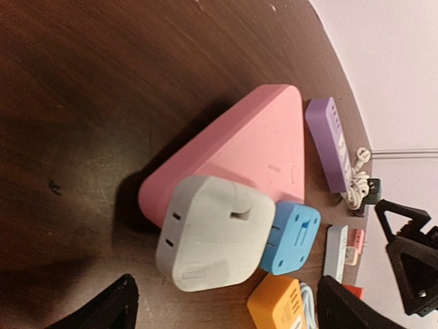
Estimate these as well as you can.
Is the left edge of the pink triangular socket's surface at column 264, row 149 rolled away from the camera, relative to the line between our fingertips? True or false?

false

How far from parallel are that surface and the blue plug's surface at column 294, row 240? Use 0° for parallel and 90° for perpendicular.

0°

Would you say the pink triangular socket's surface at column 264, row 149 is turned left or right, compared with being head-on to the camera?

right

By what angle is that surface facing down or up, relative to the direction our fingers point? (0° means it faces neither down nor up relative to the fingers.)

up by 10°

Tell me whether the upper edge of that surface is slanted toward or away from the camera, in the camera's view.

toward the camera

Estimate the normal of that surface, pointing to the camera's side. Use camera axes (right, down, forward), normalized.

(0.66, 0.16, -0.74)

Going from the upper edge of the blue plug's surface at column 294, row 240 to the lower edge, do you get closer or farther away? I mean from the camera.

farther away

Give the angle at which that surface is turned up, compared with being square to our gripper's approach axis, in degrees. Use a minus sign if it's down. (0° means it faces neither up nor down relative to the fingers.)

11

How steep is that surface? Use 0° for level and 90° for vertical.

11°

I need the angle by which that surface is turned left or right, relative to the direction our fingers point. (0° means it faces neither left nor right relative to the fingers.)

right by 44°

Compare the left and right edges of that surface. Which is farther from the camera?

the right edge

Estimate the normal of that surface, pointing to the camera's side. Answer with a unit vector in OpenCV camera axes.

(0.66, 0.15, -0.74)

